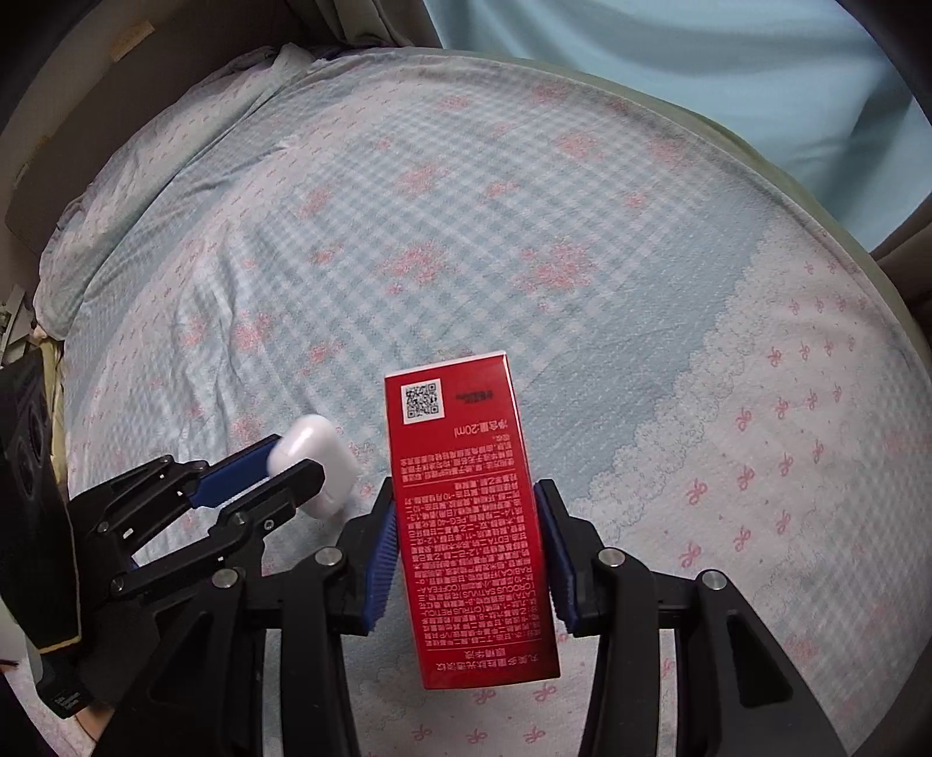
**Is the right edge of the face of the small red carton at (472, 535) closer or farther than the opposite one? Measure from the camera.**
closer

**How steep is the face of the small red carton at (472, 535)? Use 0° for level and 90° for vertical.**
2 degrees

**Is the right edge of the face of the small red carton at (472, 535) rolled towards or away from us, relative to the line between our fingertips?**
towards

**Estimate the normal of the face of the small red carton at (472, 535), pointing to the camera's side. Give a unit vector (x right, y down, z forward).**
(-0.16, -0.35, -0.92)

